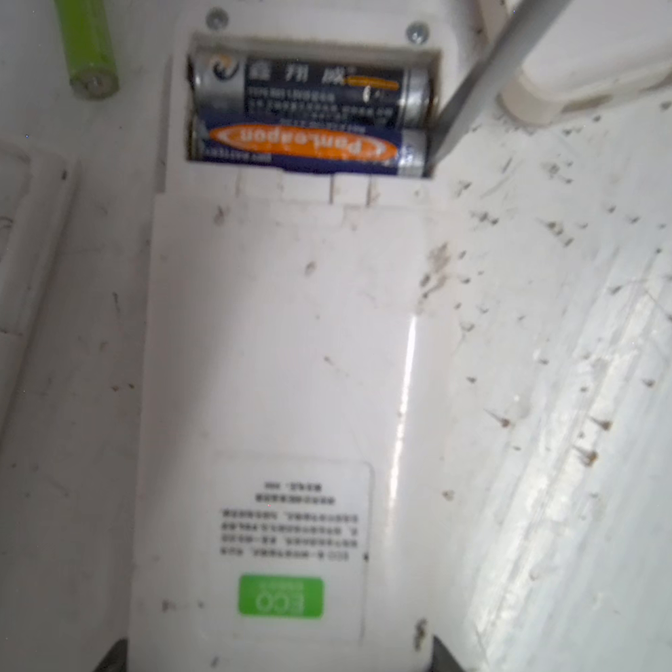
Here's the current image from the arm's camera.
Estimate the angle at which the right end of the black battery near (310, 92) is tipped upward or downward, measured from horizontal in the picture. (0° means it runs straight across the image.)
6° down.
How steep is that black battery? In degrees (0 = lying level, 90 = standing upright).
5°.
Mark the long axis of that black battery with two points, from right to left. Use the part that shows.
(430, 104) and (190, 80)
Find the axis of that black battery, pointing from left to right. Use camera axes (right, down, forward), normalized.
[0.99, 0.13, 0.06]
